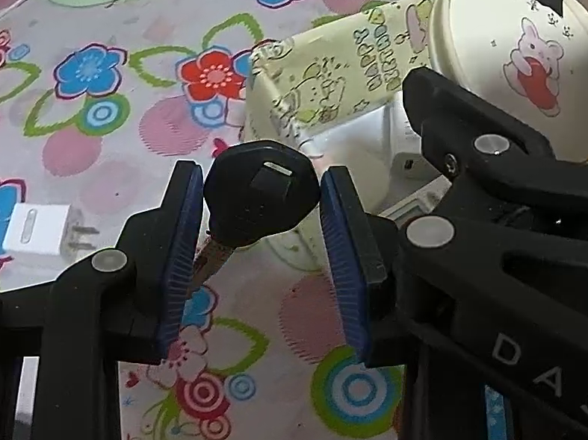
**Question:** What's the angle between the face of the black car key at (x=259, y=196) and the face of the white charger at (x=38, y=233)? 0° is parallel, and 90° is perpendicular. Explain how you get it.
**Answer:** Normal (right, down, forward): x=0.03, y=0.31, z=-0.95
Other normal: x=-0.03, y=-0.47, z=-0.88
Result: 47°

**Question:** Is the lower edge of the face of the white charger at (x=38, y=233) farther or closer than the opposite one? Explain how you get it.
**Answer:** Normal (right, down, forward): x=-0.03, y=-0.47, z=-0.88
Result: Closer

